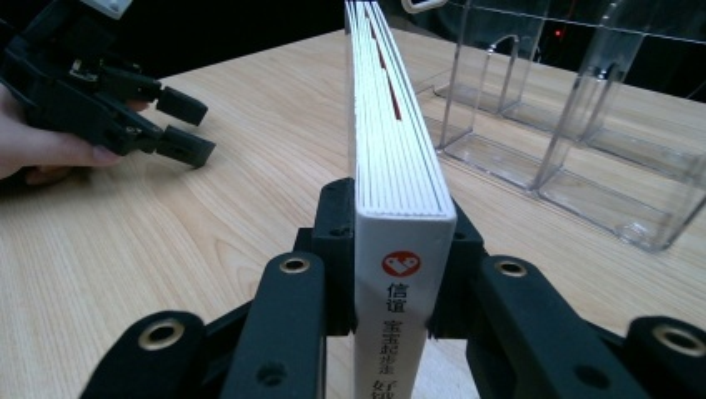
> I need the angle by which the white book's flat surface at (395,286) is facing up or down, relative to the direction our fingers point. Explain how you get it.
Normal (right, down, forward): x=0.01, y=0.53, z=-0.85
Fingers: x=-0.01, y=-0.31, z=0.95
Result: Down by 14°
